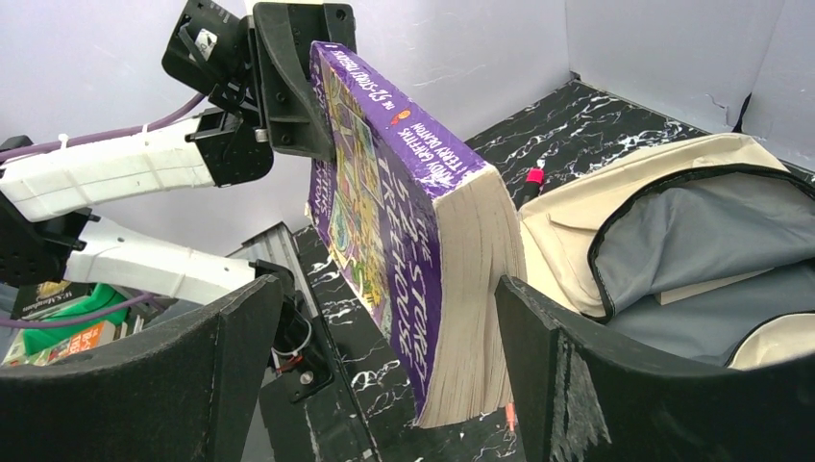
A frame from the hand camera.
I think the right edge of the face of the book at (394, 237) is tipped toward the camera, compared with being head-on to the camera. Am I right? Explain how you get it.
Normal (right, down, forward): x=-0.92, y=0.21, z=-0.33
Result: Yes
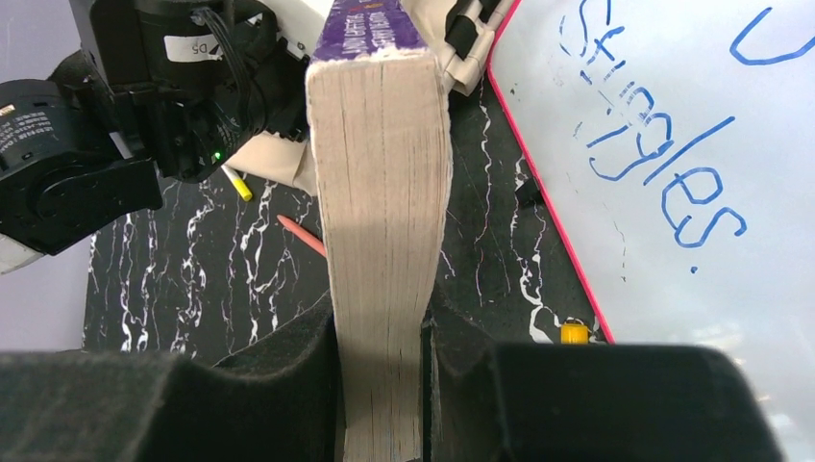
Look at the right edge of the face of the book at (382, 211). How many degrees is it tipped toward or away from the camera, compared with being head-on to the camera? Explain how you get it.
Normal (right, down, forward): x=0.09, y=0.51, z=-0.86
Result: 2 deg away from the camera
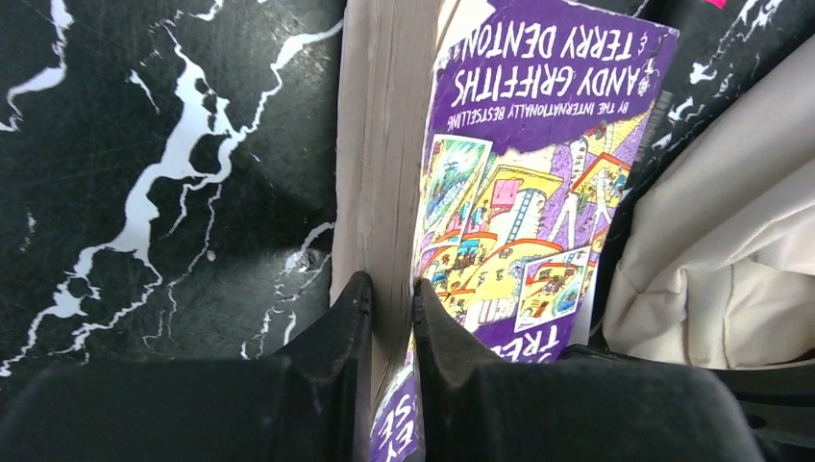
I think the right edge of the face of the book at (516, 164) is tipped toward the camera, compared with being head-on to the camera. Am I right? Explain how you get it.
Normal (right, down, forward): x=0.48, y=0.38, z=-0.79
Result: No
